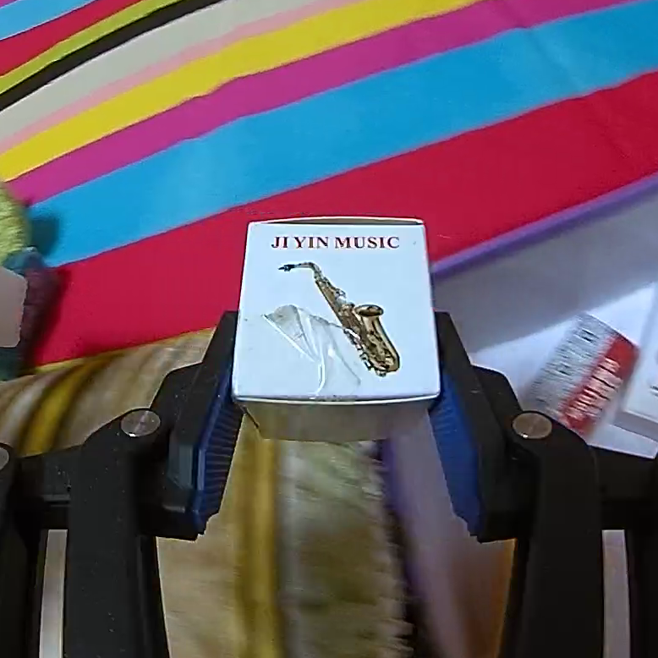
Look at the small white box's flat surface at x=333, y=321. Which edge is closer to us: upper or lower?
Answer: Lower.
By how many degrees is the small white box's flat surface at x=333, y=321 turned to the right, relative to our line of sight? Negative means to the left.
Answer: -1
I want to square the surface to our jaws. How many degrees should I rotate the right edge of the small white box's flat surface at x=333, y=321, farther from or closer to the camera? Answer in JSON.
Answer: {"turn": "farther", "degrees": 1}
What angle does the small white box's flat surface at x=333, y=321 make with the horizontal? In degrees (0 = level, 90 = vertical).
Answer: 16 deg.
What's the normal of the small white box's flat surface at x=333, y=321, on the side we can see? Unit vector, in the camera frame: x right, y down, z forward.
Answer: x=-0.02, y=-0.38, z=-0.93
